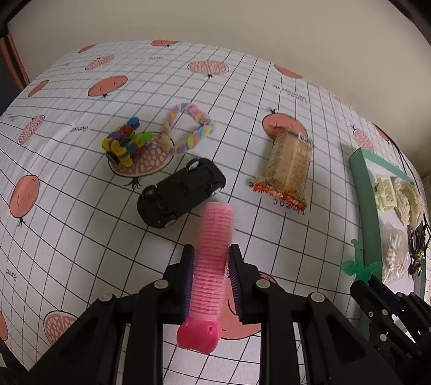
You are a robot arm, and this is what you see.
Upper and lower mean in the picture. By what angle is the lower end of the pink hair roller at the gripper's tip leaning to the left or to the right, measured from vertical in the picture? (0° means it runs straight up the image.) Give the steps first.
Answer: Ends: lower (196, 352); upper (220, 202)
Result: 9 degrees left.
